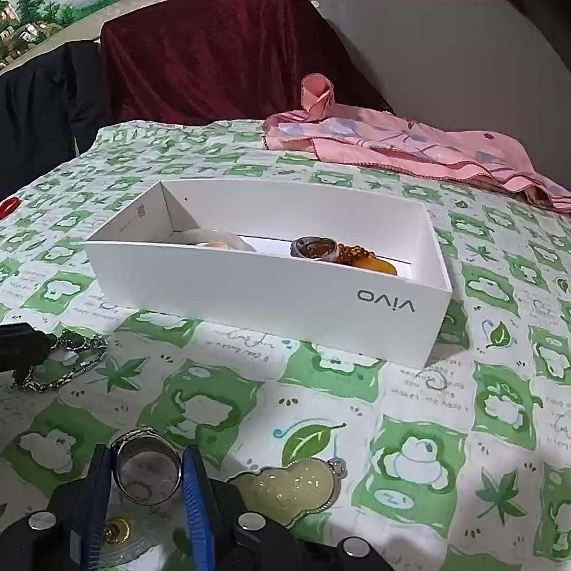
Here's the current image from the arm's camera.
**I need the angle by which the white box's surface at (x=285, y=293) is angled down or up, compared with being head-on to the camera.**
36 deg down

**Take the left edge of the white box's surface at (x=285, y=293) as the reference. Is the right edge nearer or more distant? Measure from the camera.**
nearer

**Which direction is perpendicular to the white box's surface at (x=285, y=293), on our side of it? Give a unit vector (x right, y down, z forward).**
x=-0.23, y=0.55, z=-0.80

